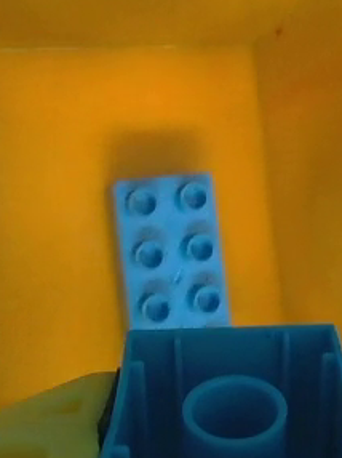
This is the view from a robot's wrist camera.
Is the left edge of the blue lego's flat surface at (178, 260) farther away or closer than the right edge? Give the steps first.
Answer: Normal (right, down, forward): x=0.21, y=-0.04, z=-0.98
Result: closer
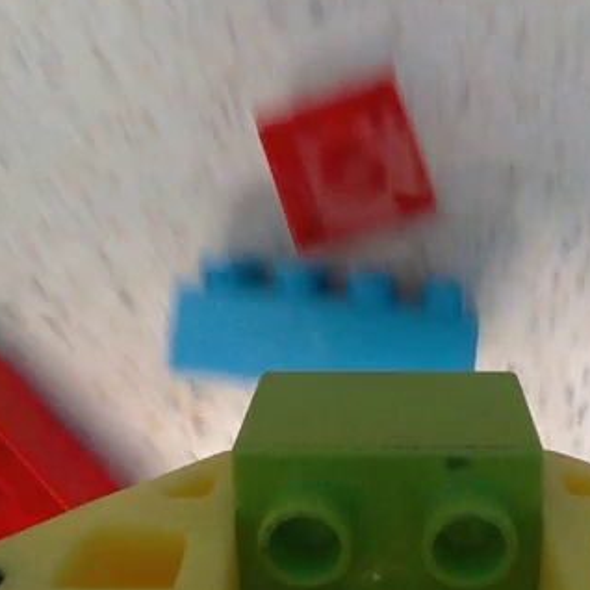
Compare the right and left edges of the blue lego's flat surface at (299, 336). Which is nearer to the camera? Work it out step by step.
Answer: Normal (right, down, forward): x=-0.22, y=0.13, z=-0.97
Result: right
